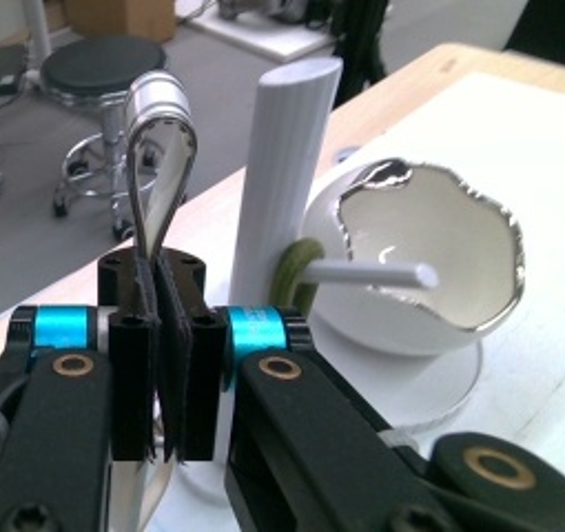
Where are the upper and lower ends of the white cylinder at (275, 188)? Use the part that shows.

(307, 55) and (246, 308)

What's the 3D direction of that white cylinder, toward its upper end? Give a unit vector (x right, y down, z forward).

[0.20, -0.71, -0.67]

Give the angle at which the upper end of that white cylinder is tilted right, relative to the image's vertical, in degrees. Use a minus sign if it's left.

14

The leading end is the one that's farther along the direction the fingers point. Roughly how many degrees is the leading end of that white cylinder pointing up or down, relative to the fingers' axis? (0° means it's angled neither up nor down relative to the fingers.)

63° down

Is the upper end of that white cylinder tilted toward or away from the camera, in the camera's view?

toward

